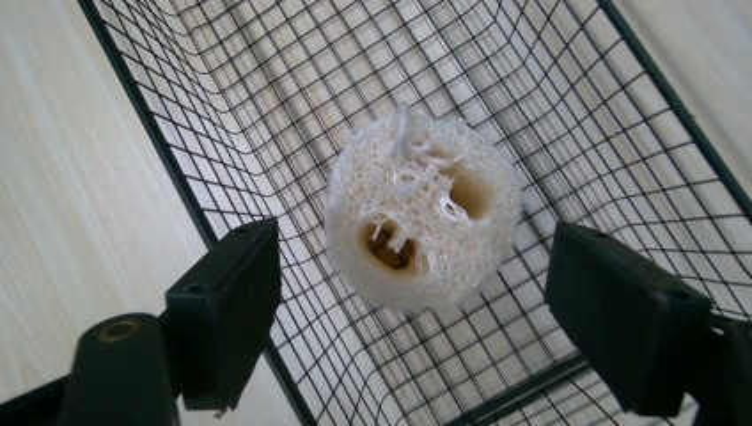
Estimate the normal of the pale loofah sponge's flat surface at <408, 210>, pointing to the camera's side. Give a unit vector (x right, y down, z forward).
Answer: (0.02, 0.16, -0.99)
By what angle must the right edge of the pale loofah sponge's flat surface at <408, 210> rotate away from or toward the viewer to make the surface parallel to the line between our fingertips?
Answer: Turn it toward the viewer by 1 deg.
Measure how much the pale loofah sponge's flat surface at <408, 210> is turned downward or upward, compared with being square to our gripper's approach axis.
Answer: Up by 9 deg.
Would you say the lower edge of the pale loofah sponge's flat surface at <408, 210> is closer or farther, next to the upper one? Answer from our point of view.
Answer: Farther.
